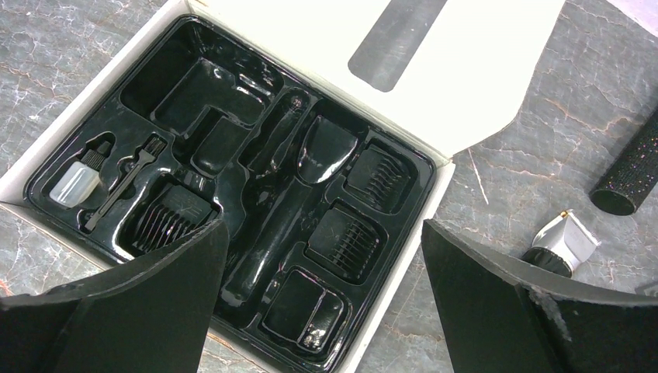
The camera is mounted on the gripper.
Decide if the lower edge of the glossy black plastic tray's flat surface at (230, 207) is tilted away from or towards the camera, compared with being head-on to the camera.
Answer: Towards
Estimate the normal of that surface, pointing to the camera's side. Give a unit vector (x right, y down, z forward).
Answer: (0.16, -0.24, -0.96)
